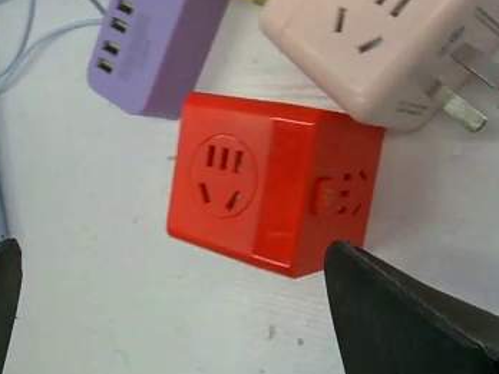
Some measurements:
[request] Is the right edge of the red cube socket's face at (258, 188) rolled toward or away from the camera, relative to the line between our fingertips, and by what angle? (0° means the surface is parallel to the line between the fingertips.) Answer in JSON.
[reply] {"direction": "toward", "degrees": 41}
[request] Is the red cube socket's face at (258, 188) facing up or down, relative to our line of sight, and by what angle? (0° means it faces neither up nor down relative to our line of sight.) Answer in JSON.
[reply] {"direction": "down", "degrees": 2}
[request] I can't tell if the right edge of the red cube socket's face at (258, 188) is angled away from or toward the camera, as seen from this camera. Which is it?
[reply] Toward.
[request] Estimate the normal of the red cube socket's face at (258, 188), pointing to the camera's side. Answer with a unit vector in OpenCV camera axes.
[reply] [-0.56, 0.02, -0.83]
